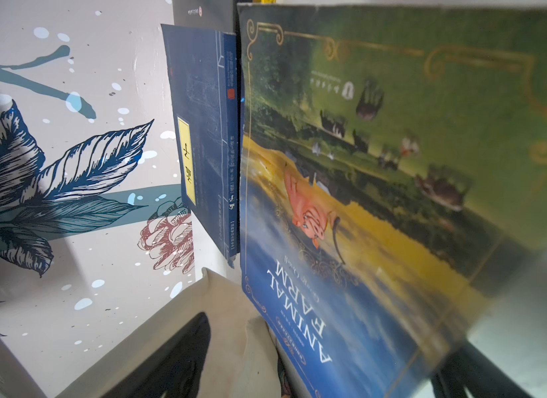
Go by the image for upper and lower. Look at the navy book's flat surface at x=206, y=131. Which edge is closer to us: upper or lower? The upper edge.
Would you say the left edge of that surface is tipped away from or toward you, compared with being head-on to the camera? Away from me.
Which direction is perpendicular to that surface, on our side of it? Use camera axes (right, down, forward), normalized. [-0.81, 0.24, -0.53]
